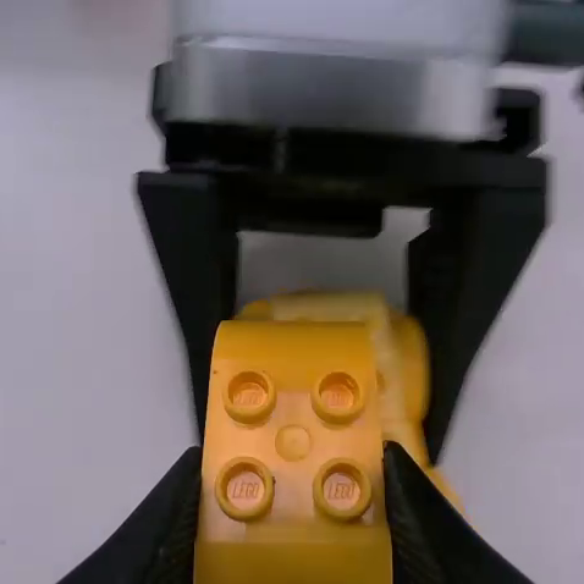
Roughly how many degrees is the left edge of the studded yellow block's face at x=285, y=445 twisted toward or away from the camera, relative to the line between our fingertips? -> 0 degrees
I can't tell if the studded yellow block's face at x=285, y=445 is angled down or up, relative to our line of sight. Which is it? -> up
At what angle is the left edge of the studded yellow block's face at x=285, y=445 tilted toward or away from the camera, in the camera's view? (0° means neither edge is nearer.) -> 1 degree away from the camera
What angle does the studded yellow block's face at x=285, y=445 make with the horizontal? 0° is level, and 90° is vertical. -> 6 degrees
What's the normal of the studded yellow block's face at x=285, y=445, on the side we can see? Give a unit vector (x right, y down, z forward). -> [-0.01, -0.53, -0.85]
